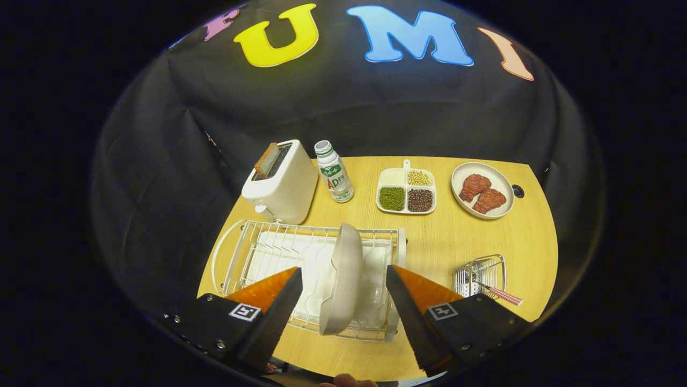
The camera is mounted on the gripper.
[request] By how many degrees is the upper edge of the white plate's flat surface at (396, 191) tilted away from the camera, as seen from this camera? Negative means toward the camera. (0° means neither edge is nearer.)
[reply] 36
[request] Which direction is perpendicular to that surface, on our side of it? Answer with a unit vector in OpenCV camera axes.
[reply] (-0.24, -0.58, -0.78)
